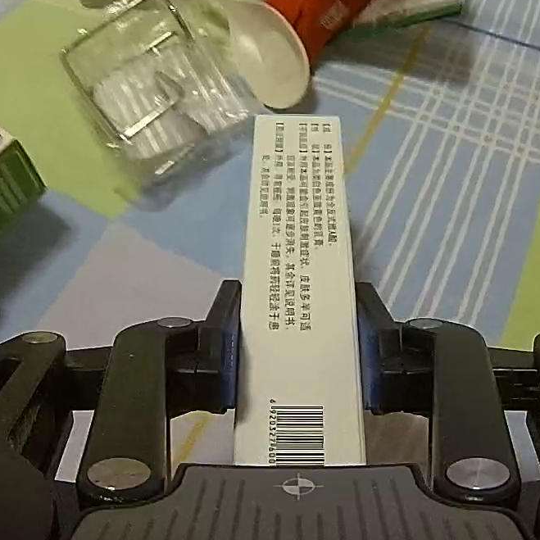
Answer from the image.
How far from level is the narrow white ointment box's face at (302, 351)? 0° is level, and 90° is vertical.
7 degrees.
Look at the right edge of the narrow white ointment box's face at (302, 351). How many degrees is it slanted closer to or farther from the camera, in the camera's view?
Closer to the camera by 1 degree.
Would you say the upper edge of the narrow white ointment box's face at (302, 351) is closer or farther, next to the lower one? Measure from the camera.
Farther.
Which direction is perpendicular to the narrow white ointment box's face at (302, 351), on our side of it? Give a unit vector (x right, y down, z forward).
(-0.06, -0.58, -0.81)
